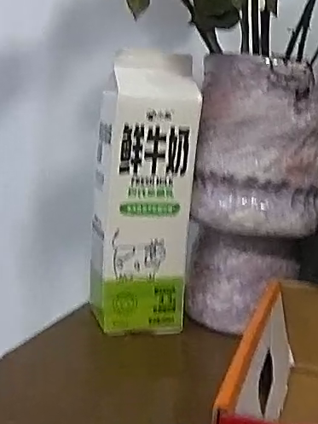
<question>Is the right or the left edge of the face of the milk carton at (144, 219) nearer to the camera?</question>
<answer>the left edge</answer>
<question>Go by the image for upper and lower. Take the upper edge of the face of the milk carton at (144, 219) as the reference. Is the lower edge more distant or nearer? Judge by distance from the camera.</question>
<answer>more distant</answer>
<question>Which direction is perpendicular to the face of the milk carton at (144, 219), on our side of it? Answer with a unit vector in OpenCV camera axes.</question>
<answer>x=0.26, y=0.19, z=-0.95</answer>
